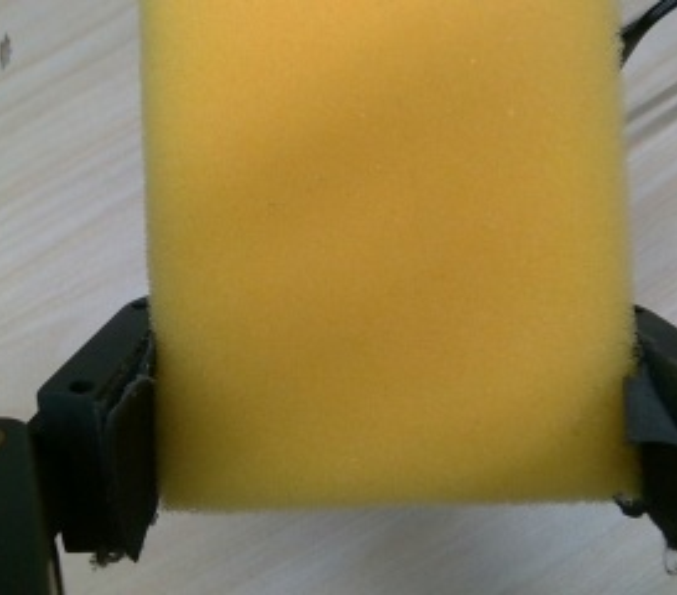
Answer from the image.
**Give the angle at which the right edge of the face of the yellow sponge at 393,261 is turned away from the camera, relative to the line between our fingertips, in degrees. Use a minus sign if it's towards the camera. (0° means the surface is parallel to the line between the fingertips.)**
-2

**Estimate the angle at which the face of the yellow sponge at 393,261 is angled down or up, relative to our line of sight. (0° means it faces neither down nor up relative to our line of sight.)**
6 deg up

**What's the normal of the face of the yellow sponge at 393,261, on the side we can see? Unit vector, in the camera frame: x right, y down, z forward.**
(-0.02, -0.03, -1.00)

